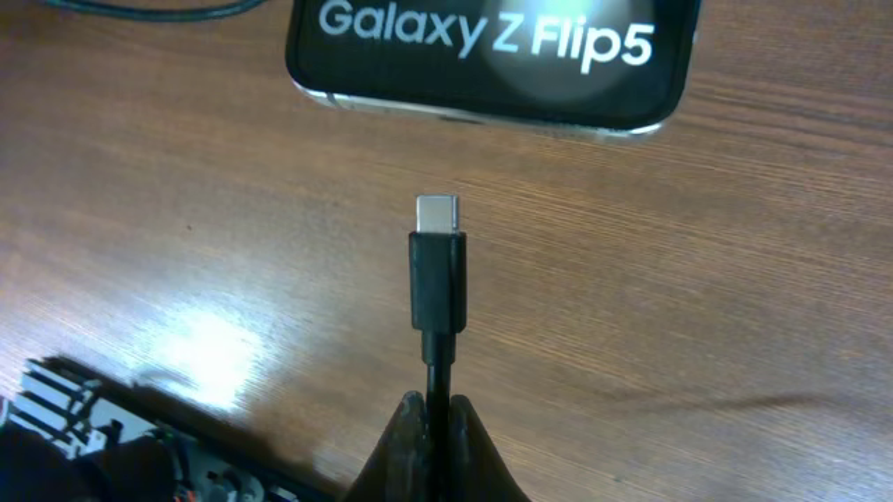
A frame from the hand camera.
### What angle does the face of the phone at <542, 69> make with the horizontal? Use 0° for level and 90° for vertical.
8°.

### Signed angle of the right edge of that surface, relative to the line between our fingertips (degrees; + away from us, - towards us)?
-11

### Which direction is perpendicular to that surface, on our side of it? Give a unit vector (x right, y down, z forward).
x=-0.20, y=-0.01, z=-0.98

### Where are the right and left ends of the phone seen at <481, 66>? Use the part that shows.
<686, 78> and <286, 57>

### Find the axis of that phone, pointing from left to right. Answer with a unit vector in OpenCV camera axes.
x=0.97, y=0.13, z=-0.18

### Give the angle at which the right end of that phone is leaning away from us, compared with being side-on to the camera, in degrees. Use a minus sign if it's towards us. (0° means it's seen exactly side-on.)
-10

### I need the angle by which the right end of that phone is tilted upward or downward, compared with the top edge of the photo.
3° down.

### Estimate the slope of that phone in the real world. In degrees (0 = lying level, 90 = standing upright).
7°.

